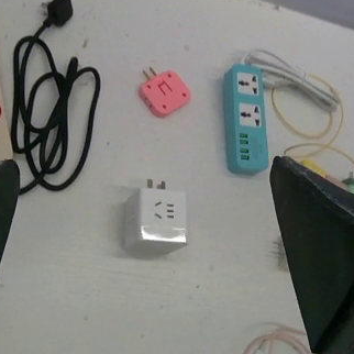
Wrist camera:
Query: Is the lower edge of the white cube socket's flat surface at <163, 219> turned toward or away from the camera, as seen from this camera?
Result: Toward
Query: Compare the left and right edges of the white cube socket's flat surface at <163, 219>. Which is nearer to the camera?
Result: Left
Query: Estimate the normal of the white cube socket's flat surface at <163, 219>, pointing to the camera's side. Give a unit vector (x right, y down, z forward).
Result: [0.37, -0.31, -0.88]
